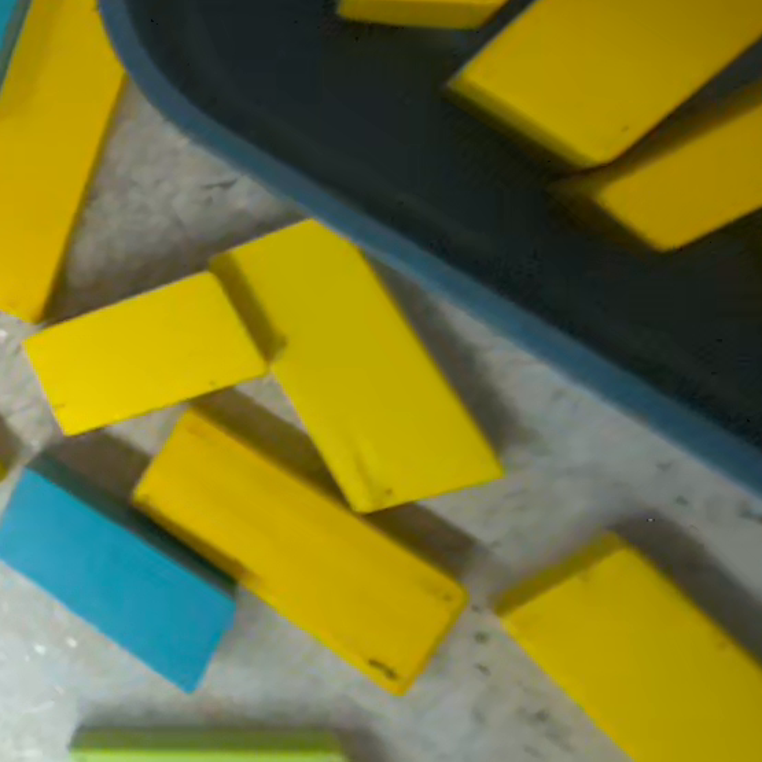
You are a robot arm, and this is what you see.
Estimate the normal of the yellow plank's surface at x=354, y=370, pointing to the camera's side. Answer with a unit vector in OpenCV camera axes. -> (0.10, 0.07, -0.99)
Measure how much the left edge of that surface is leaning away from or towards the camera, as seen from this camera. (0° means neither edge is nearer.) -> Towards by 5°
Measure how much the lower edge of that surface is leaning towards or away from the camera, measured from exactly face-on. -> Away by 4°
